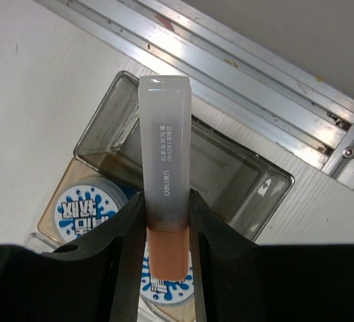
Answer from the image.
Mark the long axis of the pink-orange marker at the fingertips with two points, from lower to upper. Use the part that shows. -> (168, 280) and (165, 76)
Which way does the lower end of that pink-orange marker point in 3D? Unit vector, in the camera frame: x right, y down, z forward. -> (0.00, 0.91, 0.41)
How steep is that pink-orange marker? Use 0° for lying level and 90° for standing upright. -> 17 degrees.
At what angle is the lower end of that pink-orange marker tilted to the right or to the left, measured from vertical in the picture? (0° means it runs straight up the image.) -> 1 degree right.
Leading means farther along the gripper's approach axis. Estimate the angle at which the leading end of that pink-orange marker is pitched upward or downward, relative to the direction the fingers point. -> 64 degrees up.
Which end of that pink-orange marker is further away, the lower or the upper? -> Lower.
